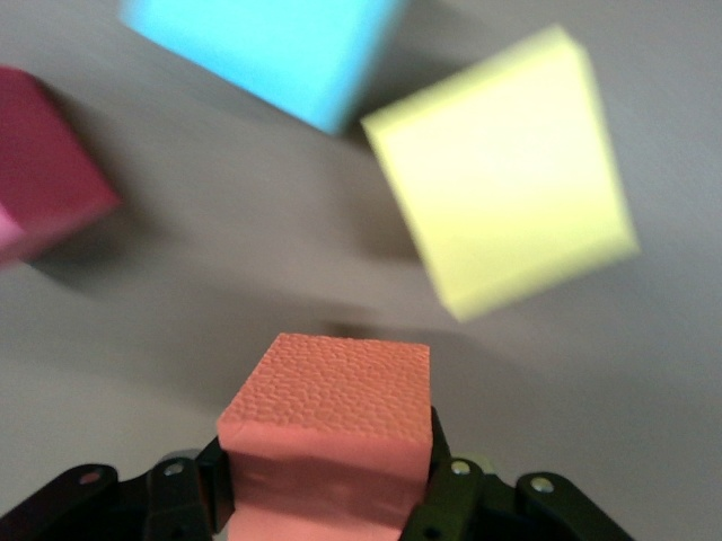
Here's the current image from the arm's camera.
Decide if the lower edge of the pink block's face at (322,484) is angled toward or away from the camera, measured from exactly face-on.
away from the camera
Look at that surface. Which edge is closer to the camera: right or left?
the right edge
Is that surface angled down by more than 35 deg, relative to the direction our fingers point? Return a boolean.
false
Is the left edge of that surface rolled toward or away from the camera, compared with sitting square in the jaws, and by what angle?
6 deg away from the camera
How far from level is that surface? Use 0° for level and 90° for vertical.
5 deg
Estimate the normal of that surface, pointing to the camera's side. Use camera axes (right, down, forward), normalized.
(-0.11, 0.32, -0.94)
